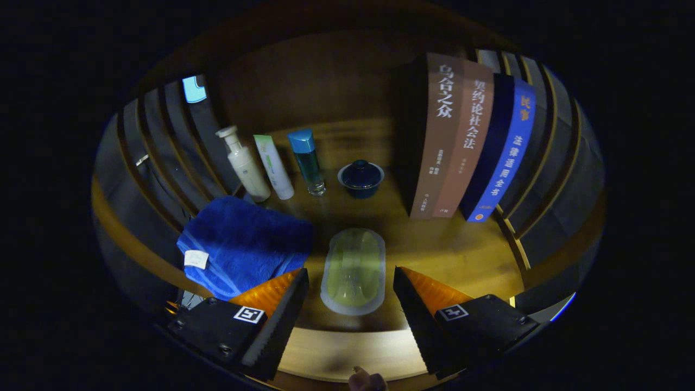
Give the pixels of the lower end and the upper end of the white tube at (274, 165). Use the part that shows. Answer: (289, 198) and (261, 132)
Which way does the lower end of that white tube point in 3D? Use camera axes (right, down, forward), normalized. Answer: (0.12, 0.77, 0.63)
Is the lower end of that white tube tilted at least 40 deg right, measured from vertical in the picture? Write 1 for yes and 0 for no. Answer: 0
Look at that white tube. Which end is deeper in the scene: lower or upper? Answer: lower
